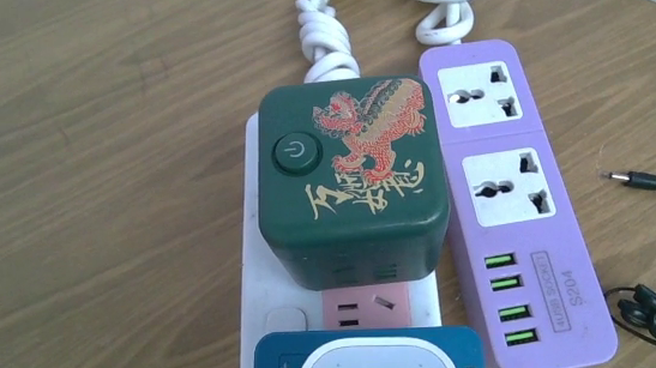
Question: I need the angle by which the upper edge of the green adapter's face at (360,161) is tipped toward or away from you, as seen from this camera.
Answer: away from me by 29°

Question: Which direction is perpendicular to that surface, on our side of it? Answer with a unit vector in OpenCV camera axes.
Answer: x=-0.13, y=-0.44, z=-0.89

